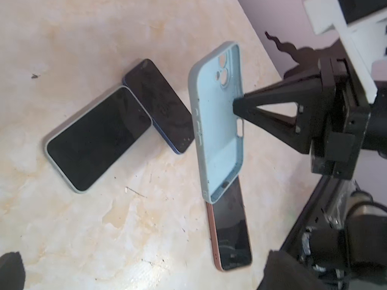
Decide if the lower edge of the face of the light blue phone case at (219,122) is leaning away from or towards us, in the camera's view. Away.
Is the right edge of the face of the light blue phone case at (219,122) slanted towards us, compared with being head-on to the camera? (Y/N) N
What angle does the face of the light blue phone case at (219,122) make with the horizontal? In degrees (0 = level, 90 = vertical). 31°.
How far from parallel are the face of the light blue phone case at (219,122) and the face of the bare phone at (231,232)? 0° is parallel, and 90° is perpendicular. 31°.
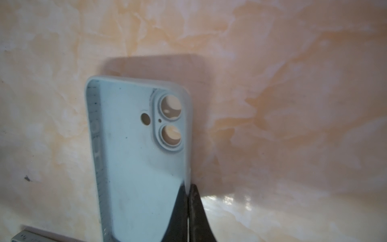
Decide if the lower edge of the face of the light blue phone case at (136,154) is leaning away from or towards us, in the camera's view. Away.
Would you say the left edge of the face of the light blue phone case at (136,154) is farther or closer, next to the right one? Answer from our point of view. Farther.
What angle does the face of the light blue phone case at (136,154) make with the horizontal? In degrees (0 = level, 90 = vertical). 2°.
